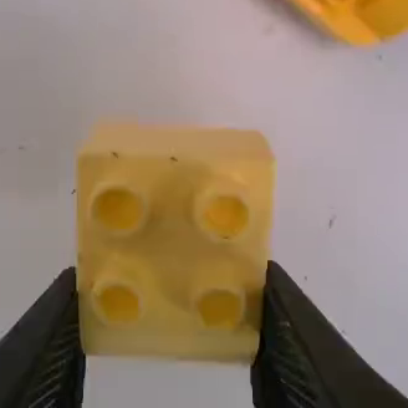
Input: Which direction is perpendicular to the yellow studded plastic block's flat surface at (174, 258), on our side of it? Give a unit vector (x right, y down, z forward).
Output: (0.07, 0.32, -0.95)
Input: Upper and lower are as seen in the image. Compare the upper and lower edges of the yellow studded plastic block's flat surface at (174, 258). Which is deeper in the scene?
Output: lower
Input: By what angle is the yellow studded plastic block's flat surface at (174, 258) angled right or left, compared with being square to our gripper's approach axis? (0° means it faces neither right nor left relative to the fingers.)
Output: 0°
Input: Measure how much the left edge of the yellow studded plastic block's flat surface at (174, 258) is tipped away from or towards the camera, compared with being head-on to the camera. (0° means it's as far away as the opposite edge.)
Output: towards by 1°
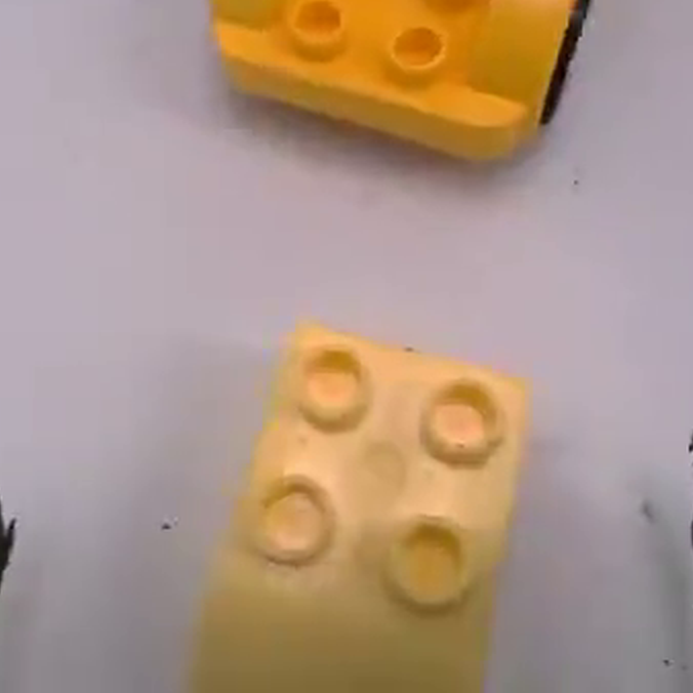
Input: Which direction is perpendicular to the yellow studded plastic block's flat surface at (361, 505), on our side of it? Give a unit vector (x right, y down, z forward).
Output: (-0.08, -0.25, -0.96)
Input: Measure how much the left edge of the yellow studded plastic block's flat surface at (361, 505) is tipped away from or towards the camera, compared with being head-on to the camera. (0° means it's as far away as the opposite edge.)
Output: away by 3°
